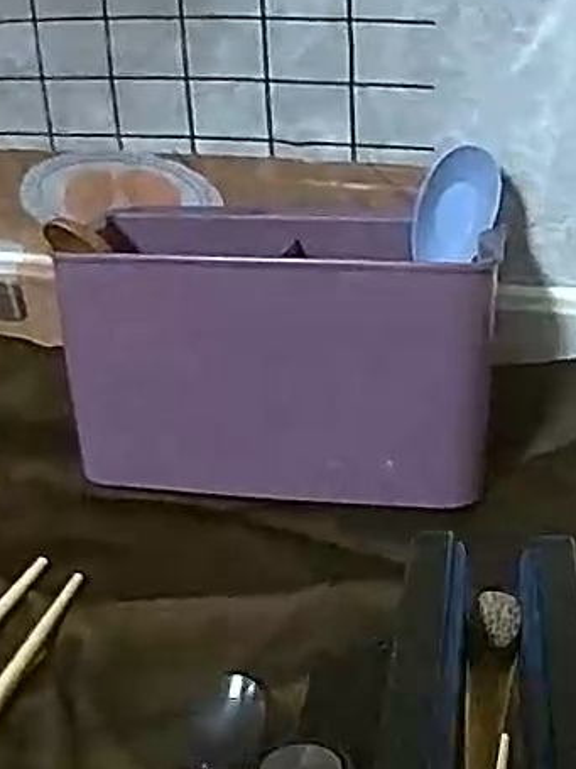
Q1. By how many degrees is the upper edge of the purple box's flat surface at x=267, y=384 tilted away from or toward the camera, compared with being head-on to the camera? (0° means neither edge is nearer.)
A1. 26 degrees toward

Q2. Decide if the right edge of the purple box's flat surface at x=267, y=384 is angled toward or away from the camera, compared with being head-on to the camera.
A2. toward

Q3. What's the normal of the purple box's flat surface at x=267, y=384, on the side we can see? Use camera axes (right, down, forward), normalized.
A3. [-0.23, 0.43, -0.87]

